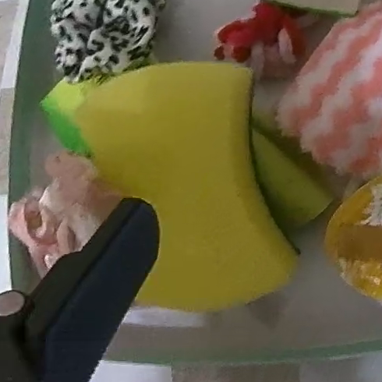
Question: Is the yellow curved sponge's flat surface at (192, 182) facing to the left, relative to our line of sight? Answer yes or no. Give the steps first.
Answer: Normal (right, down, forward): [-0.34, 0.18, -0.92]
Result: yes

